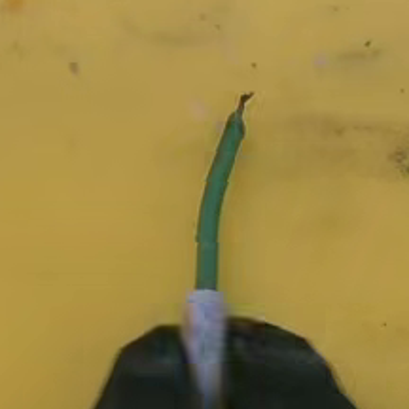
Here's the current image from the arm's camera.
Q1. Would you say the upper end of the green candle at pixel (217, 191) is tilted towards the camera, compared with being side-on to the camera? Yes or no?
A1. No.

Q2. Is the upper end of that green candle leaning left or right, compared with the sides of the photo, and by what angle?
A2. Right by 13°.

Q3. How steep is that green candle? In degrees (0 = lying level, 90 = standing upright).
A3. 2°.

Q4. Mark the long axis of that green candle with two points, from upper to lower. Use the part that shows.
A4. (240, 91) and (196, 288)

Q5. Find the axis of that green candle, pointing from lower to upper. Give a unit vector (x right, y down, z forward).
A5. (0.18, -0.79, 0.58)

